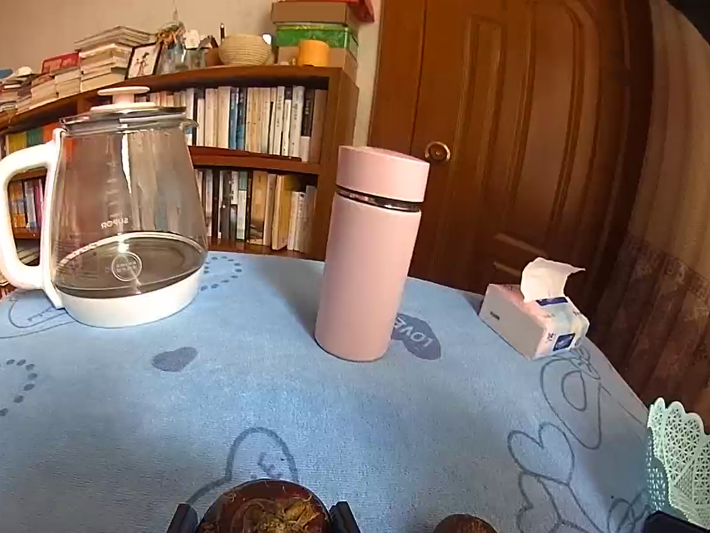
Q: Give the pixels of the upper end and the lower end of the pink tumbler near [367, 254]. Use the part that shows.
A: [381, 148] and [349, 360]
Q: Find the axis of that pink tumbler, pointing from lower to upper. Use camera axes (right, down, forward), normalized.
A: [0.15, -0.93, -0.34]
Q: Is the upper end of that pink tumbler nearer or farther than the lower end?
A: Nearer.
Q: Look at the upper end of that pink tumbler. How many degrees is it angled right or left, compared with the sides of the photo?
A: Right by 9°.
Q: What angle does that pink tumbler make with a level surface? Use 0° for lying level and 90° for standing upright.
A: 87°.
